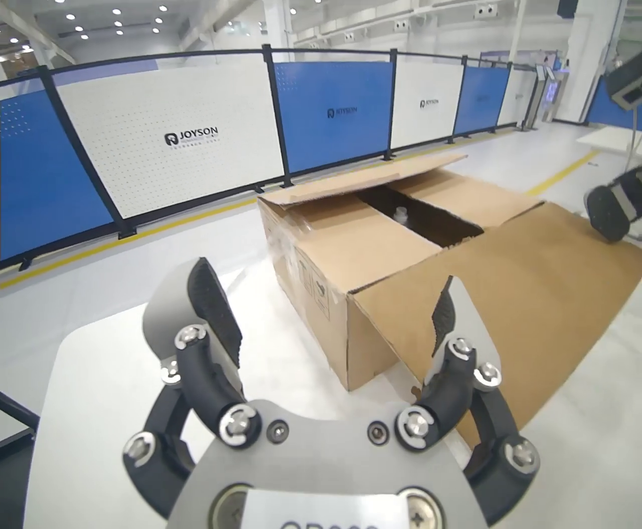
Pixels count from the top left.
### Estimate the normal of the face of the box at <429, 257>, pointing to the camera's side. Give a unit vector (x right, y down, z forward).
[-0.03, -0.77, -0.63]

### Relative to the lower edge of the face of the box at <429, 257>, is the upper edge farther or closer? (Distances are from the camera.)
Farther

